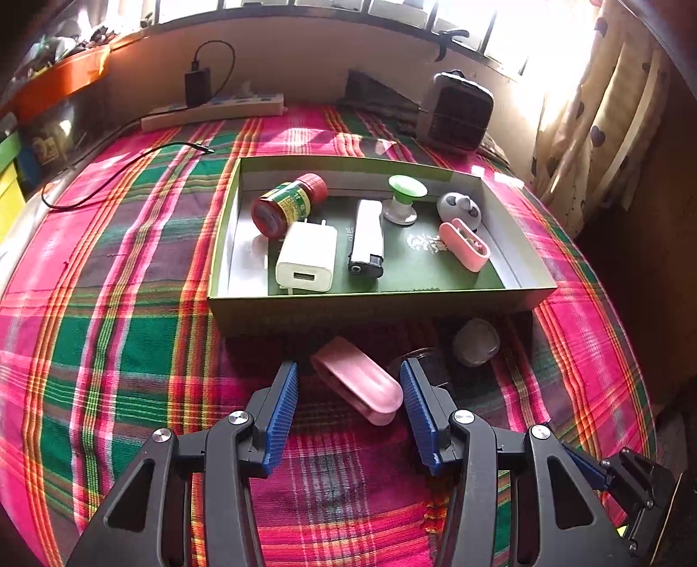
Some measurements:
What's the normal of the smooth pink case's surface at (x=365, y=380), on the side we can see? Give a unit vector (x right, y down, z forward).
x=0.11, y=-0.69, z=-0.72
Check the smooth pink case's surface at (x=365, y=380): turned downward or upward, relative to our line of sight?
up
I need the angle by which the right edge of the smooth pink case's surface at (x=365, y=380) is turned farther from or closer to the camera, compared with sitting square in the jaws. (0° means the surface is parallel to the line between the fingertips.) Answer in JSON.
{"direction": "farther", "degrees": 5}
